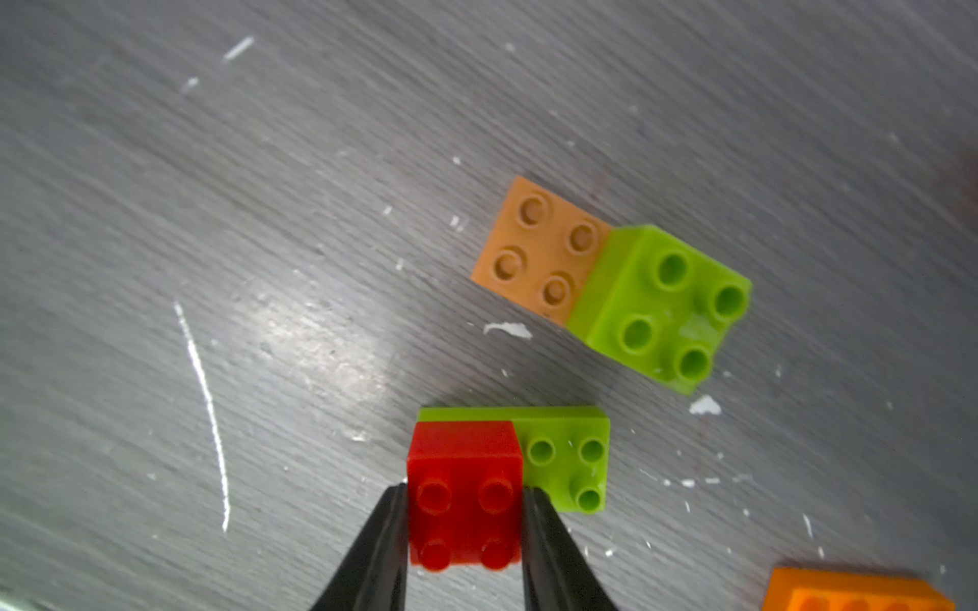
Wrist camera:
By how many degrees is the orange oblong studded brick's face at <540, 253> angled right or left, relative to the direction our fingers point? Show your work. Normal (right, down, forward): x=0.10, y=0.14, z=-0.99
Fingers: x=-0.02, y=-0.44, z=0.90
Result: right by 4 degrees
